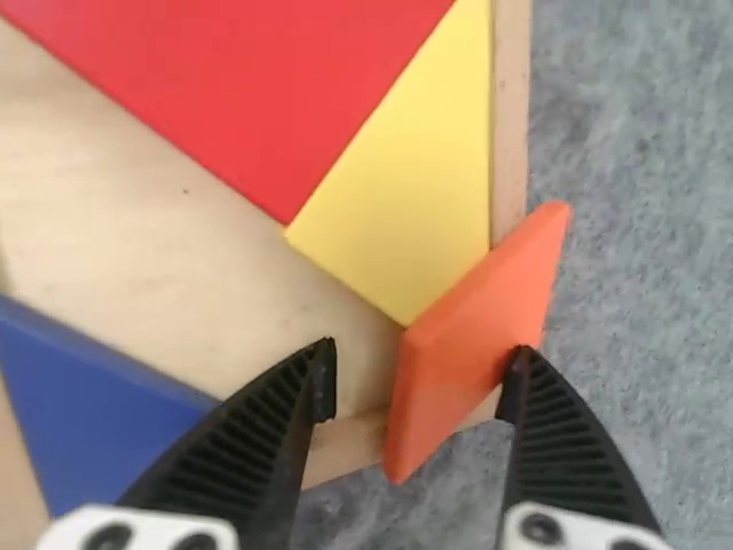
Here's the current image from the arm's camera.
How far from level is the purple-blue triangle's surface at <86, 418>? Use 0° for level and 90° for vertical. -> 0°
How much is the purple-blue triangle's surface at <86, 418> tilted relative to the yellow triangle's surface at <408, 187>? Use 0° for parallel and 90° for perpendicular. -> 3°
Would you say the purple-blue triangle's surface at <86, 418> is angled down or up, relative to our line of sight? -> down
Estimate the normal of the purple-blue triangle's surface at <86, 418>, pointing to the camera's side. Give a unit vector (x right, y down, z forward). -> (0.42, 0.25, -0.87)
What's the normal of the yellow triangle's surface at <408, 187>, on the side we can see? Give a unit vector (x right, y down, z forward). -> (0.45, 0.28, -0.85)
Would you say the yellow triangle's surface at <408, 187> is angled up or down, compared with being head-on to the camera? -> down
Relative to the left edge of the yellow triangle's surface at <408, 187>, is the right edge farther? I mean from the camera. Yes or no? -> yes
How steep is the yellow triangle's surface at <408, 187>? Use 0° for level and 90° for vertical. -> 3°
